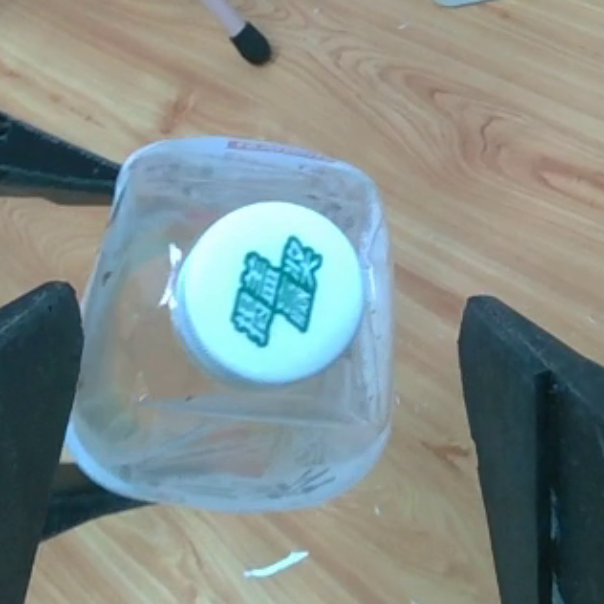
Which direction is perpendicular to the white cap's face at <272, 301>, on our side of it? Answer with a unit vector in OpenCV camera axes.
[0.15, -0.11, -0.98]
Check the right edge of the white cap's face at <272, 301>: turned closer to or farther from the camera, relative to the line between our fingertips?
farther from the camera
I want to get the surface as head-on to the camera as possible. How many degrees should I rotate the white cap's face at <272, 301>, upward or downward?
turn it 7° downward
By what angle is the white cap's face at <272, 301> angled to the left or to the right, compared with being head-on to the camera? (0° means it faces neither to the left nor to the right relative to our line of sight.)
6° to the right
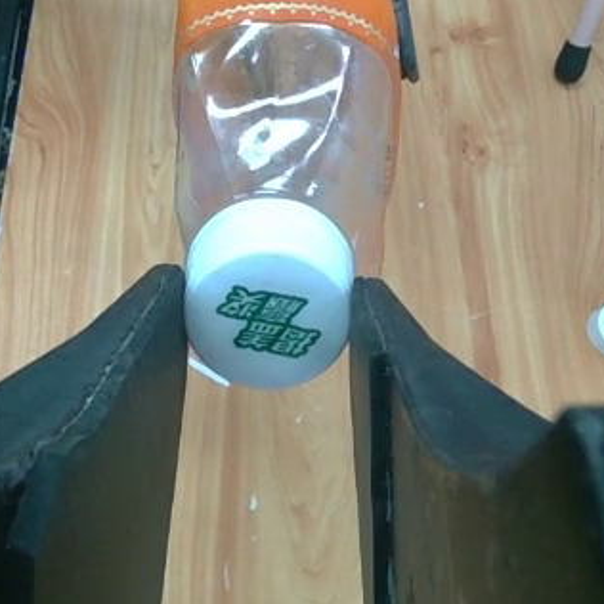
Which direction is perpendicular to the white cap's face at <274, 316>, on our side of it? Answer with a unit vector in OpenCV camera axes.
[0.00, 0.59, -0.80]
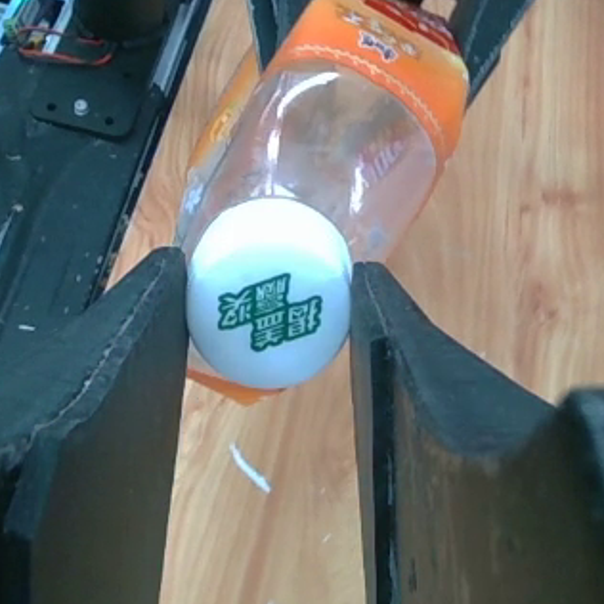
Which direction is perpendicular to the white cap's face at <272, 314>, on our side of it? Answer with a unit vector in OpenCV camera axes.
[0.09, 0.33, -0.94]
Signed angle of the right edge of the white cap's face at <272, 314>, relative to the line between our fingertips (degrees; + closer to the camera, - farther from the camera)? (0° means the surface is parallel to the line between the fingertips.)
-6
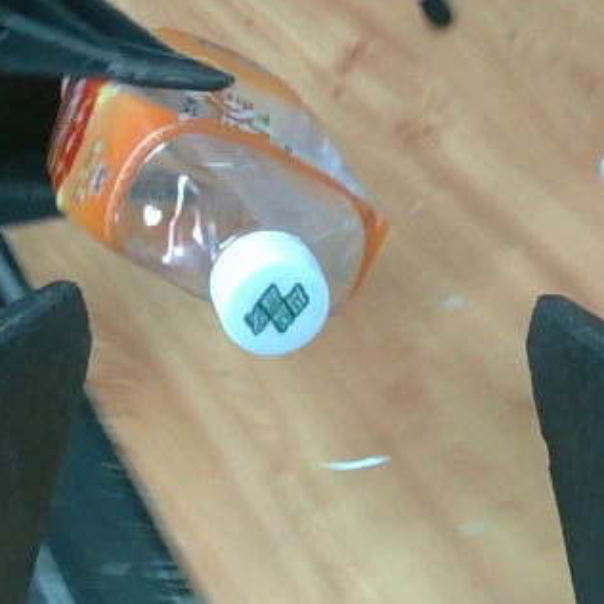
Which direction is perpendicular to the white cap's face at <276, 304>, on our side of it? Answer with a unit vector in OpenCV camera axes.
[0.20, 0.40, -0.89]
